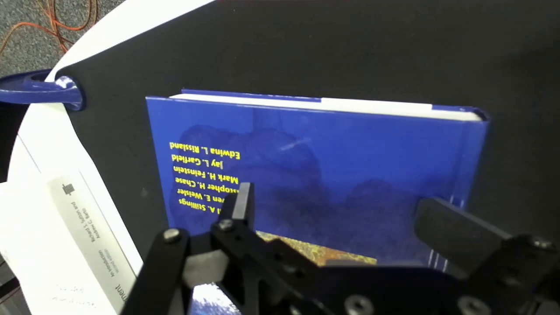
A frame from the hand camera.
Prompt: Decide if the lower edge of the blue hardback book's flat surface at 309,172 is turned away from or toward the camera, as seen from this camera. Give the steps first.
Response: Normal (right, down, forward): (-0.35, 0.35, -0.87)
Result: Away

